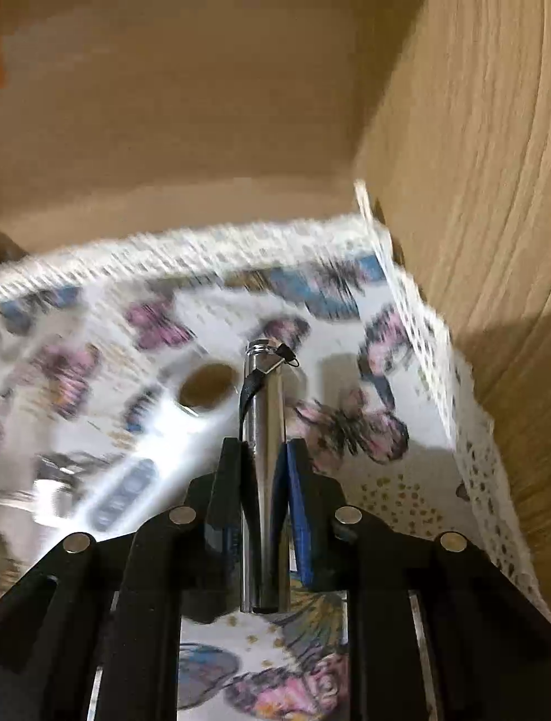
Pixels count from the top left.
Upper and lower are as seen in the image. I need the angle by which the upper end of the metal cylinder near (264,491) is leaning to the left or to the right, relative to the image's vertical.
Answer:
0°
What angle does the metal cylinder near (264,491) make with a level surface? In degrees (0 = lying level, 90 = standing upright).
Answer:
4°
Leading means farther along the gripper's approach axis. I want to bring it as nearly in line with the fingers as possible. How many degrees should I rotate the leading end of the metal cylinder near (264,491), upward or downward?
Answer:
turn it down by 42°
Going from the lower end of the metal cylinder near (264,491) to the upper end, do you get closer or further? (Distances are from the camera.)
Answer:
further
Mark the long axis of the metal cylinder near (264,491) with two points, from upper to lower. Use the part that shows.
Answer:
(264,367) and (264,613)
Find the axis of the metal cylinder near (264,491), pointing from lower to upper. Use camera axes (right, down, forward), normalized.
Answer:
x=-0.02, y=-0.82, z=0.57
